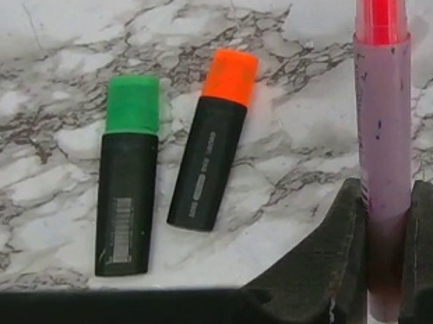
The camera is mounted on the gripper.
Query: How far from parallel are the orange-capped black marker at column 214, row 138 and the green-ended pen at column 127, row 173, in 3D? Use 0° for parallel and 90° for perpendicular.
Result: 15°
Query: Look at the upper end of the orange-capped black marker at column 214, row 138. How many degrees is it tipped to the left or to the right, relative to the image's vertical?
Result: 18° right
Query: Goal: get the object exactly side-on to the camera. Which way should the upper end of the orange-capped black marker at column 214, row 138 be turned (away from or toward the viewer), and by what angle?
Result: turn it 15° toward the viewer
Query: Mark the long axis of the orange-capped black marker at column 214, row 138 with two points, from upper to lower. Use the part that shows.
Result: column 242, row 52 and column 186, row 228
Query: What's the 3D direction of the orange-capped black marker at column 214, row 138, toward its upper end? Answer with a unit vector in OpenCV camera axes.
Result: (0.27, -0.94, 0.22)
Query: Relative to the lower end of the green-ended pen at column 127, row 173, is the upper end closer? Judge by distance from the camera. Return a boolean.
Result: false
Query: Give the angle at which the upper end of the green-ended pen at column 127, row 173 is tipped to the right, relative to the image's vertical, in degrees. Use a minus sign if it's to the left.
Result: 4
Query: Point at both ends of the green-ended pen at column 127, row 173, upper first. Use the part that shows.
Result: column 134, row 75 and column 120, row 275
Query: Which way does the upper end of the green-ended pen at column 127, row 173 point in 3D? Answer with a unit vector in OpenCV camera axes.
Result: (0.01, -0.97, 0.24)
